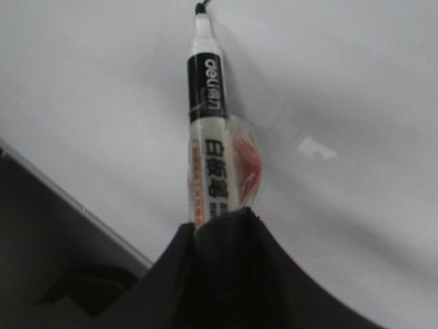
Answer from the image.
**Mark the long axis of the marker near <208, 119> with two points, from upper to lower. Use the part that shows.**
<198, 3> and <217, 225>

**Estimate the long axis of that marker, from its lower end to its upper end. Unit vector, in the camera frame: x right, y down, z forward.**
x=-0.09, y=-0.89, z=0.45

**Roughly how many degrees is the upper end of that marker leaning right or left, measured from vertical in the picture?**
5° left

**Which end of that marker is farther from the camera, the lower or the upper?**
upper

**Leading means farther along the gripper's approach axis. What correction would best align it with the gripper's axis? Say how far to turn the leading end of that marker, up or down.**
turn it 41° down

